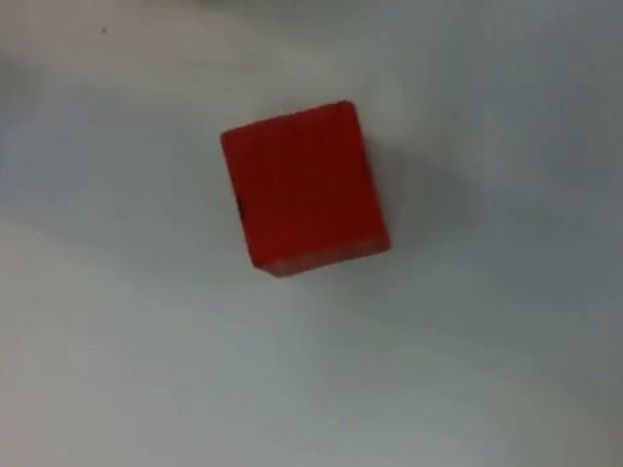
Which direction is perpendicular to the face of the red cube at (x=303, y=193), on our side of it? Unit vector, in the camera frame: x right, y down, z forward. [-0.13, -0.18, -0.97]
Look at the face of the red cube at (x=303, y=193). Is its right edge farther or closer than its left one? closer
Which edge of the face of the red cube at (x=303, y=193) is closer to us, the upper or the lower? the lower edge
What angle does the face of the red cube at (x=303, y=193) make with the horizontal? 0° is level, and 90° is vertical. 0°
